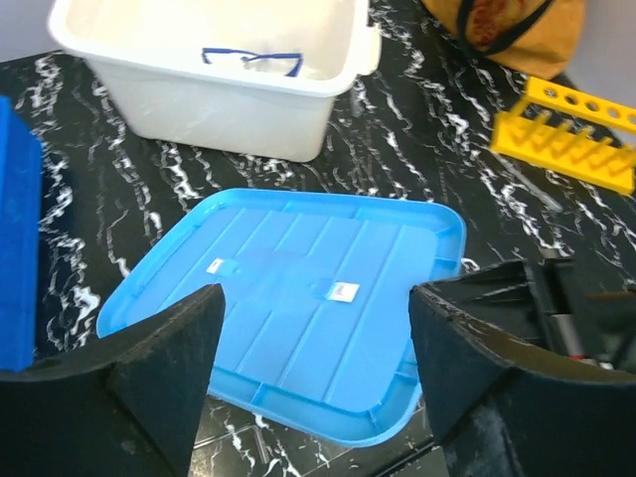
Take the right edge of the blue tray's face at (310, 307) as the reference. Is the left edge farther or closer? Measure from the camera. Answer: Farther.
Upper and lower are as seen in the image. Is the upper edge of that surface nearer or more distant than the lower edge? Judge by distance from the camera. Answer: More distant.
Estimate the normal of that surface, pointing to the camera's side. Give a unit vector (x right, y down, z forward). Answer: [-0.26, -0.71, -0.66]
